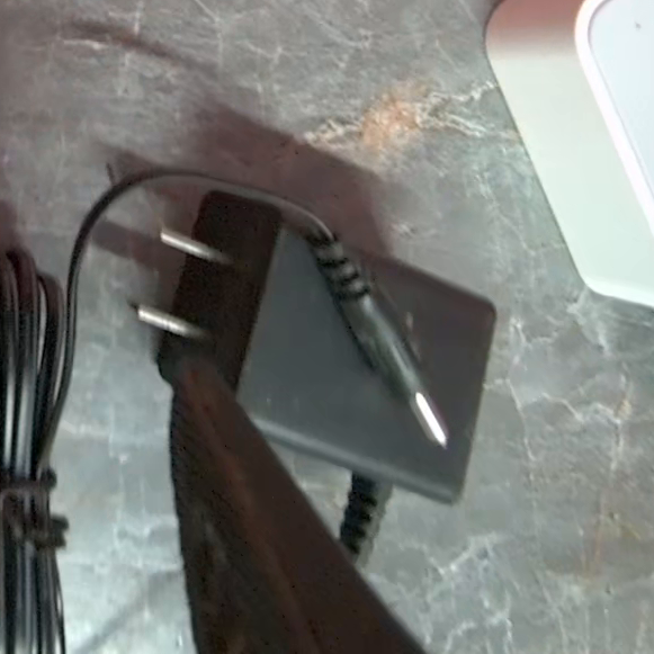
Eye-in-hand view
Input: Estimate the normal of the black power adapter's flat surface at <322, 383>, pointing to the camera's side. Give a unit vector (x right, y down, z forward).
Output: x=0.57, y=0.27, z=-0.78
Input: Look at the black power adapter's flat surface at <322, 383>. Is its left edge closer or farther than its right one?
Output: closer
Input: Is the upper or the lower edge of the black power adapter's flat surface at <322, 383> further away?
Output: the lower edge
